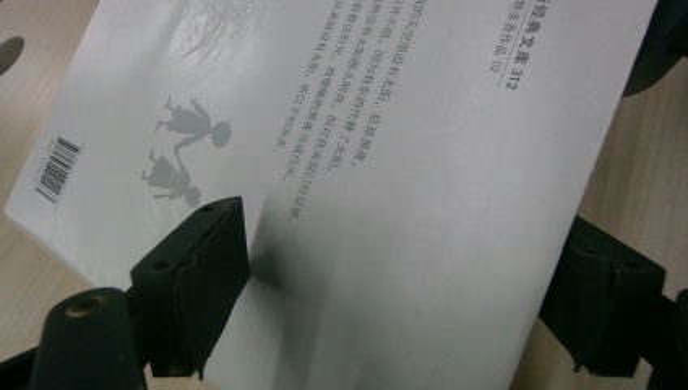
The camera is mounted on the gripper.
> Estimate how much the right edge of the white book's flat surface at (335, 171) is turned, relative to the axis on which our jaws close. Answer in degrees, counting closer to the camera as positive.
23
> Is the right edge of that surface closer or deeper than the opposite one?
closer
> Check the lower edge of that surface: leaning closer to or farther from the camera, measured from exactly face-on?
closer
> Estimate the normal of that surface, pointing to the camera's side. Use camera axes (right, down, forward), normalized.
(-0.39, -0.16, -0.91)
